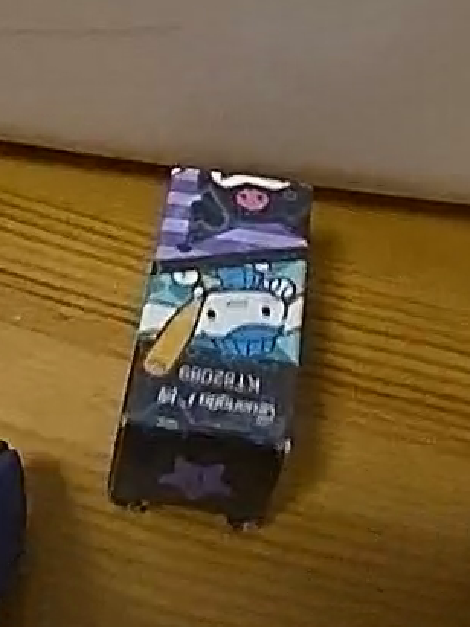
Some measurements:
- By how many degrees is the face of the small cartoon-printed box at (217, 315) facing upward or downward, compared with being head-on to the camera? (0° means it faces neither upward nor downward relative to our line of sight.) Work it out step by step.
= Normal (right, down, forward): [0.08, -0.60, -0.80]
Result: 37 degrees up.
